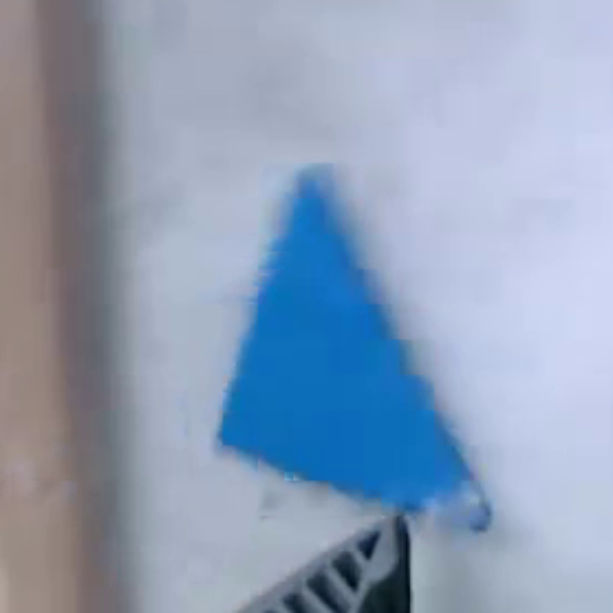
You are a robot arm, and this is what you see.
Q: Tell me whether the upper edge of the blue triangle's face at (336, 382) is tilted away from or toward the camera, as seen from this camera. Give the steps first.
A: Normal (right, down, forward): x=-0.29, y=0.15, z=-0.94
Result: Toward
